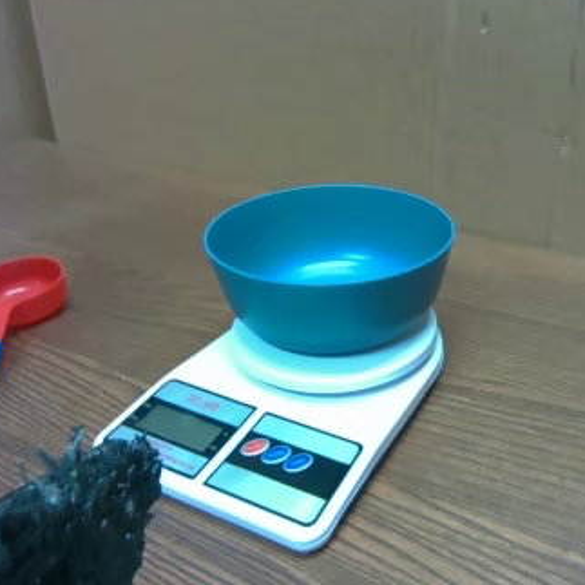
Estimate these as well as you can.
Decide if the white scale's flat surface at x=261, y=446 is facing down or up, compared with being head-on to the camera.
Up
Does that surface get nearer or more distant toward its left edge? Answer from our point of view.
More distant
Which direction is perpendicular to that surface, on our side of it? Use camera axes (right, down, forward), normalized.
[-0.12, -0.83, -0.55]
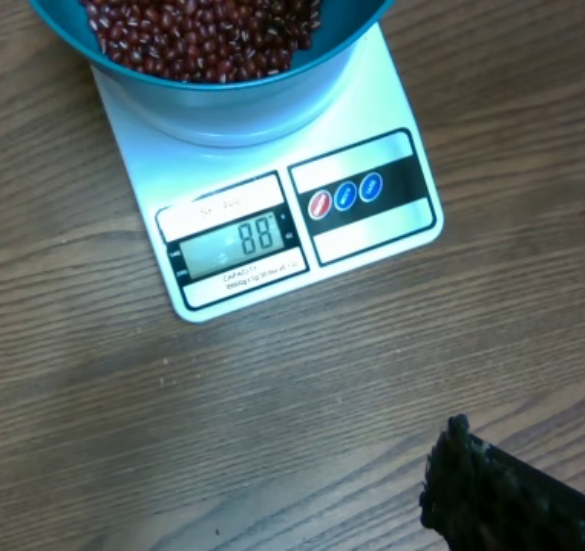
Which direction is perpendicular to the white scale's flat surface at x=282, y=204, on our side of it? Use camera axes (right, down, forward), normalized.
[0.21, 0.04, -0.98]
